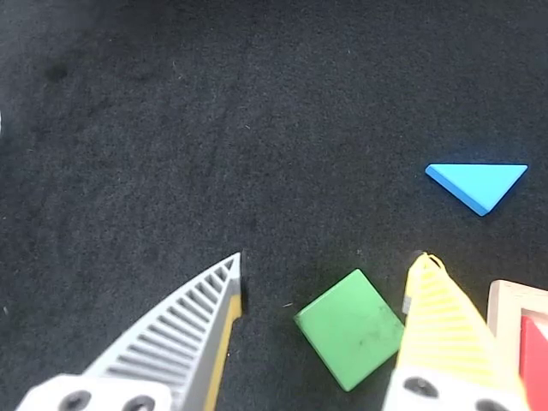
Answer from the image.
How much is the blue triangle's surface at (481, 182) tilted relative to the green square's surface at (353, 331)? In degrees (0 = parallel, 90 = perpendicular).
5°.
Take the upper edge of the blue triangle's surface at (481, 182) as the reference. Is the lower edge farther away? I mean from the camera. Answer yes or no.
No.
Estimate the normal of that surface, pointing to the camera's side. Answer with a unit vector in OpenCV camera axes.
(-0.02, -0.40, -0.92)
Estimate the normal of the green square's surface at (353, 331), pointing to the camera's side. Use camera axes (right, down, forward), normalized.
(0.04, -0.33, -0.94)
